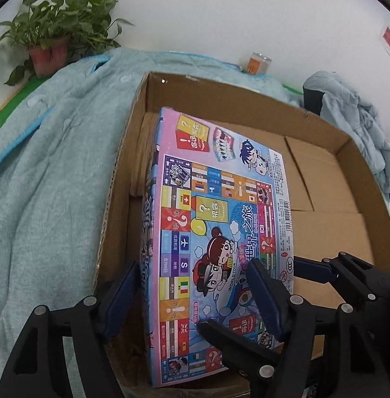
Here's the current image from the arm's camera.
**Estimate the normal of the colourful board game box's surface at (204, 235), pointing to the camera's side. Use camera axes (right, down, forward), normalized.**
(0.45, -0.22, -0.86)

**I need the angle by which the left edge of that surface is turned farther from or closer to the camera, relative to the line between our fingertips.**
26° closer.

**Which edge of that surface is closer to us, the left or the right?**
Left.

